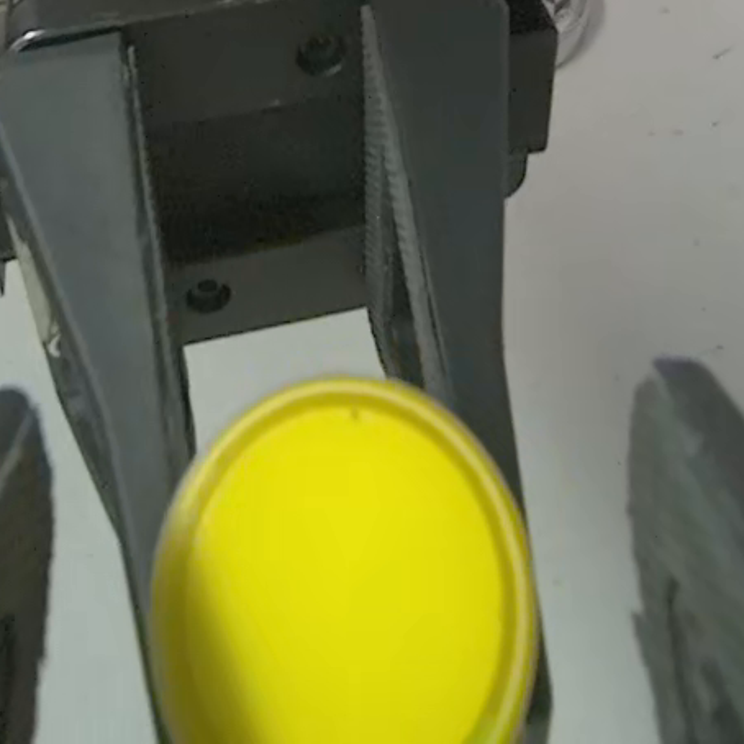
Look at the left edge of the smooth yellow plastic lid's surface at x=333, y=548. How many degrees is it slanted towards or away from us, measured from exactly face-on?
3° towards
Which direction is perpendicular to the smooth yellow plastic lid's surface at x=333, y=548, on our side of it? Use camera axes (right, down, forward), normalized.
[0.08, -0.15, -0.99]
